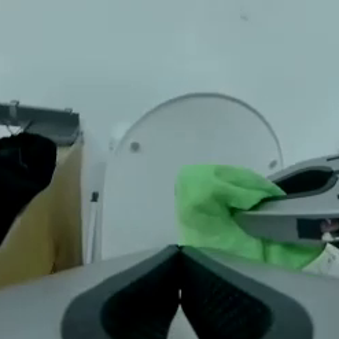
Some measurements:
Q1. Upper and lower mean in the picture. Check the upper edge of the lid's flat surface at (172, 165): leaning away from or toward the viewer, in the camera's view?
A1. Toward.

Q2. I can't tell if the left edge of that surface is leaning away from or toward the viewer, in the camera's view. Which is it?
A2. Toward.

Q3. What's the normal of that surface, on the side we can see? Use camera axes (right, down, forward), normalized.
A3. x=0.17, y=0.33, z=-0.93

